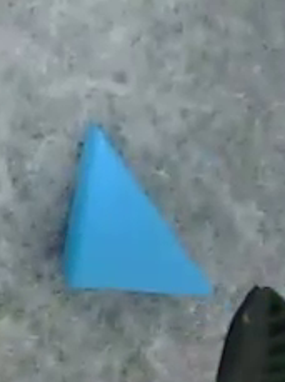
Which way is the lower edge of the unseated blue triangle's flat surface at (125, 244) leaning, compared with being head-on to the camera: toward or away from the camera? Away from the camera
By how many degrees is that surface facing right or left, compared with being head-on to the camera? Right by 22°
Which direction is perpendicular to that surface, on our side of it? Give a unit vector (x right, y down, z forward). (0.38, 0.29, -0.88)
